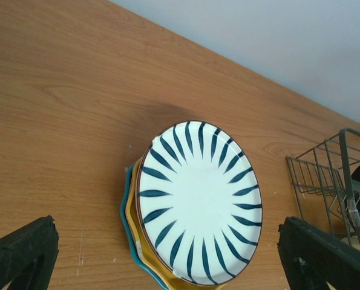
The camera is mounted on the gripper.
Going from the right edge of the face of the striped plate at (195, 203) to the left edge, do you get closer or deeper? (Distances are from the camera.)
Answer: closer
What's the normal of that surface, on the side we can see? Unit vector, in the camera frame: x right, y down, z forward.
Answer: [0.58, -0.29, -0.76]
